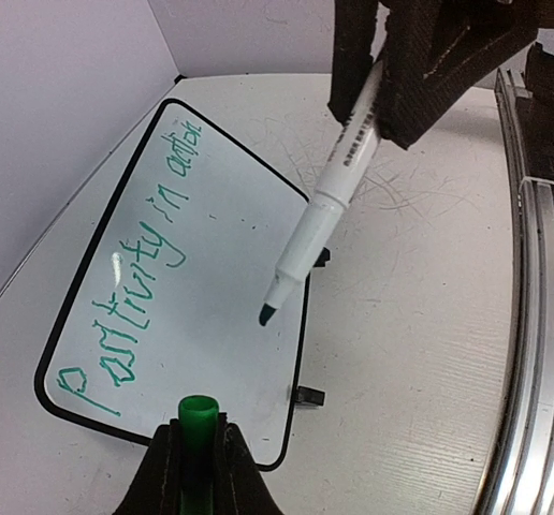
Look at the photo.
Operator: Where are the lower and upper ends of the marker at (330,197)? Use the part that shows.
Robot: (263,325) and (388,64)
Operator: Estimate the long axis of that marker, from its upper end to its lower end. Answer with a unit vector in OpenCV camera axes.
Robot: (-0.46, 0.89, 0.08)
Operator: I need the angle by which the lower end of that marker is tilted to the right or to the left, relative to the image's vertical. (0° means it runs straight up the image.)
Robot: 26 degrees to the left
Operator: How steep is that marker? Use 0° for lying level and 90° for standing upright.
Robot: 29 degrees
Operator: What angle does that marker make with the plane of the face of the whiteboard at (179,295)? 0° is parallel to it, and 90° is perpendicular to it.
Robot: 41 degrees
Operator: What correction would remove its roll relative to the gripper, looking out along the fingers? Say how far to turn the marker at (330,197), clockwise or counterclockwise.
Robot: turn it 27 degrees counterclockwise
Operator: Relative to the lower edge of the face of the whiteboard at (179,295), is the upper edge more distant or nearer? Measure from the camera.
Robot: more distant
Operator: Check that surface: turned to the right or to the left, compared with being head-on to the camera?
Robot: to the right
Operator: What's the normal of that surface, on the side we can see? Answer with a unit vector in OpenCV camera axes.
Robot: (0.74, -0.31, -0.60)
